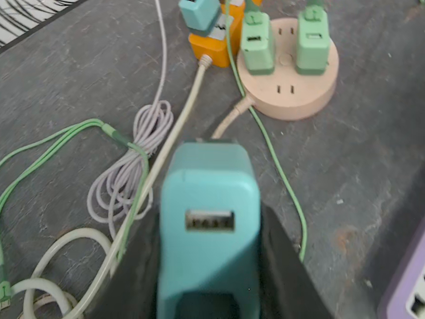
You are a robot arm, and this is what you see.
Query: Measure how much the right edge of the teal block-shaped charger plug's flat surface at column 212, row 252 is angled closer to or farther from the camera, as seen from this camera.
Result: 2° farther.
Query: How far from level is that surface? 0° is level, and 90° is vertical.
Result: 35°.
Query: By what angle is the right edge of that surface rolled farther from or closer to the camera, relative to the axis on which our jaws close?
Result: 1° farther.
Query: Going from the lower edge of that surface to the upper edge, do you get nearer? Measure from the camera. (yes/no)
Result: Yes.
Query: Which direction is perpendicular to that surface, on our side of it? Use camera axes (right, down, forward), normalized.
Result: x=0.03, y=0.24, z=-0.97
